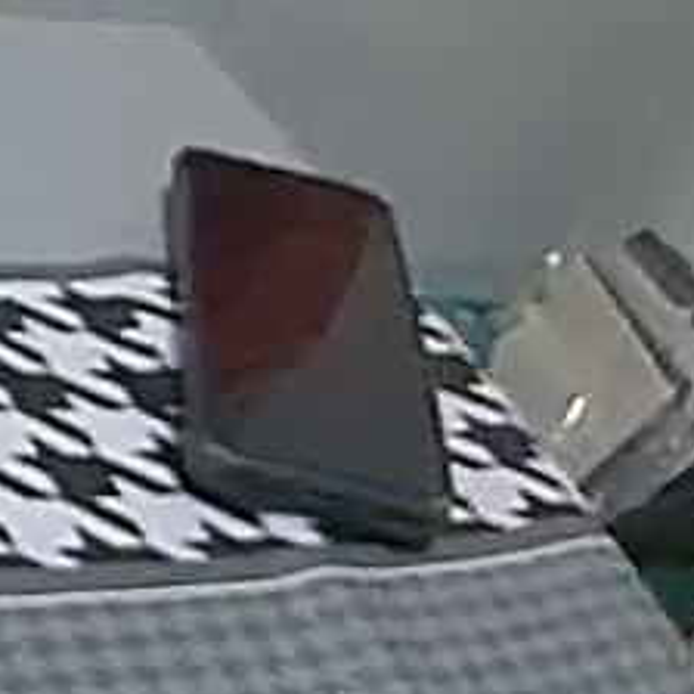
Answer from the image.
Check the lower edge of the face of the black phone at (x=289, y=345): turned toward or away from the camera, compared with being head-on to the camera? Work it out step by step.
Normal (right, down, forward): x=0.33, y=-0.82, z=-0.47
Result: Toward the camera
